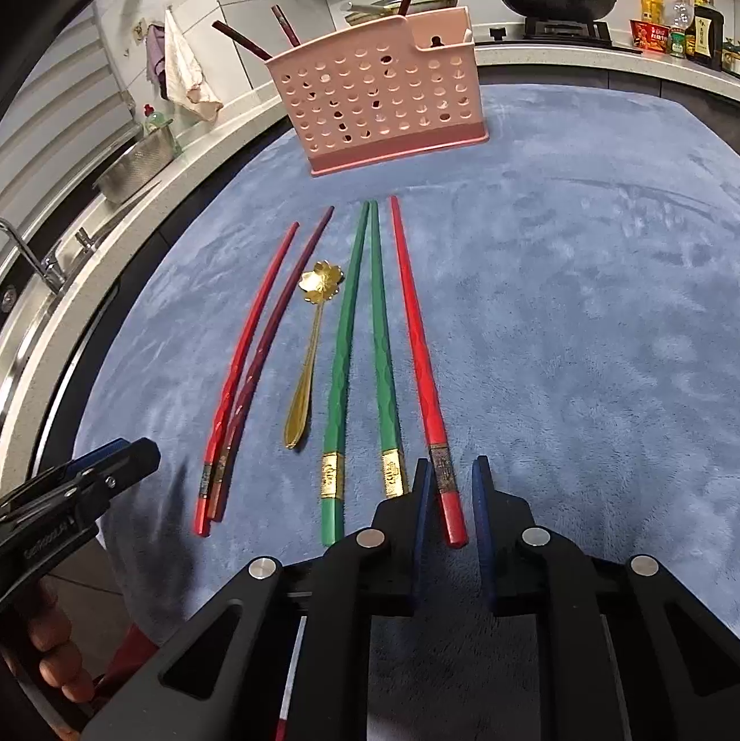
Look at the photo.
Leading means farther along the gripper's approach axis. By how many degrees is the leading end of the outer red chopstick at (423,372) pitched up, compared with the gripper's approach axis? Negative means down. 43
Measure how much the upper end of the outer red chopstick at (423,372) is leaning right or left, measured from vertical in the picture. Left by 11 degrees
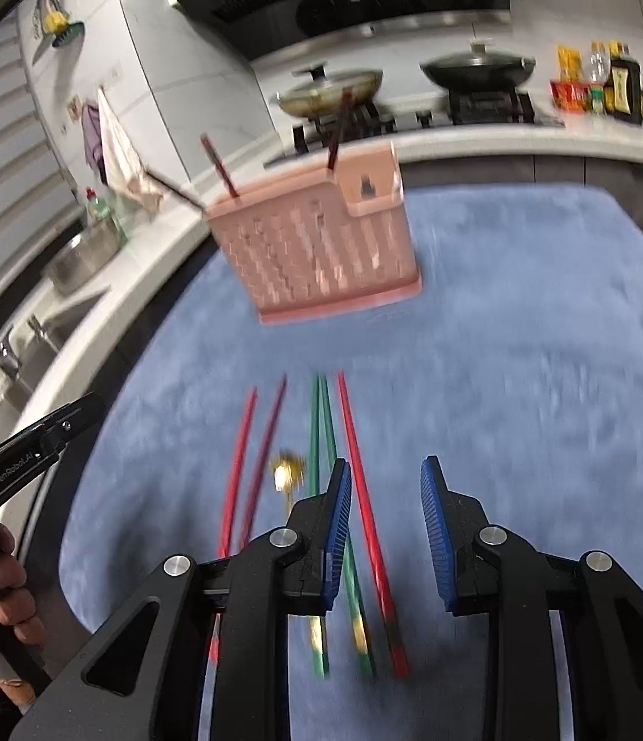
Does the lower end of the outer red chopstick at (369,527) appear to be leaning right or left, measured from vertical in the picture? Right
